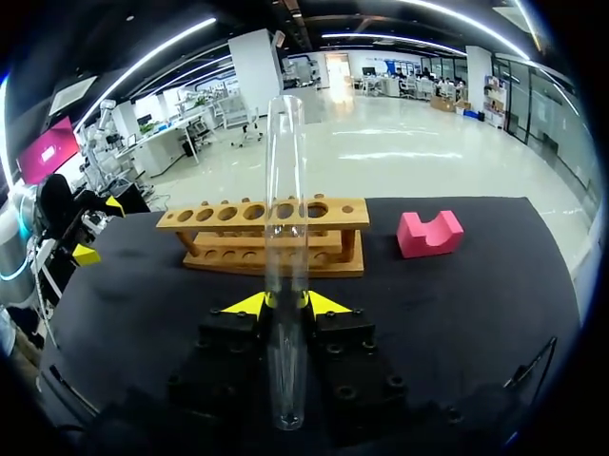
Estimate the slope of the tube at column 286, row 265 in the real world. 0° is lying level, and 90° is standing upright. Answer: 39 deg
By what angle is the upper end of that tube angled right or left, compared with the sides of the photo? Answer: 1 deg left
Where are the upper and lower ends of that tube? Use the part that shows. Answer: column 286, row 96 and column 289, row 429
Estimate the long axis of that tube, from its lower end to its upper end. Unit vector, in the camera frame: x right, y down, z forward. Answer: x=-0.02, y=-0.99, z=0.12
